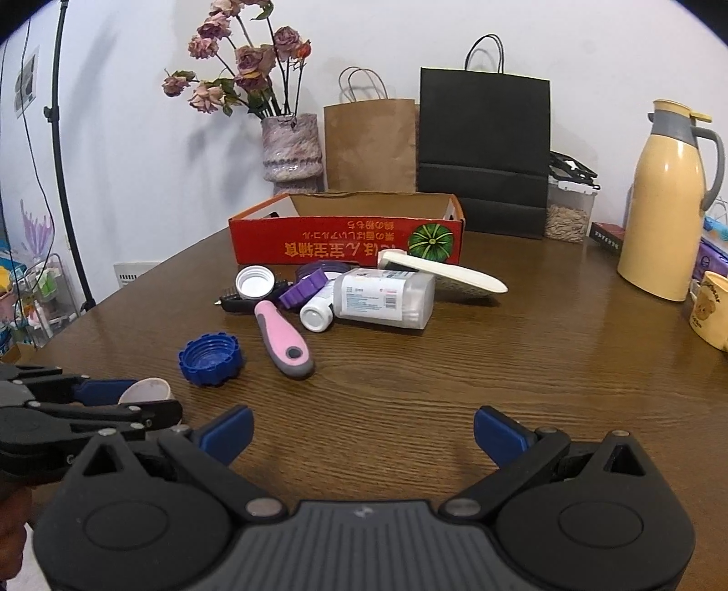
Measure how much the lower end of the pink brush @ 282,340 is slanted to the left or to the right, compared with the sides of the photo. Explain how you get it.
Ends: lower 305,378; upper 260,301
Result: 30 deg right
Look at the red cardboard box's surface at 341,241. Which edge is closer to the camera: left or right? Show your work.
Normal (right, down, forward): (-0.18, 0.49, -0.86)
Result: right
